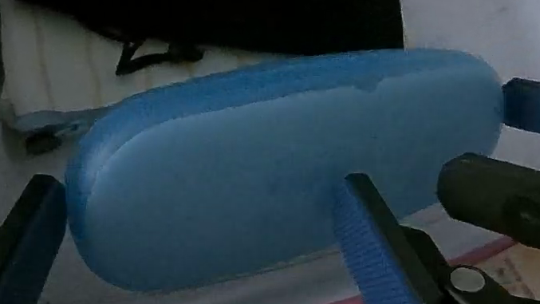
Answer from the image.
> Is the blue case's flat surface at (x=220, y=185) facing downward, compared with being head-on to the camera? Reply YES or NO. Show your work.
Normal (right, down, forward): (0.42, 0.26, -0.87)
Result: YES
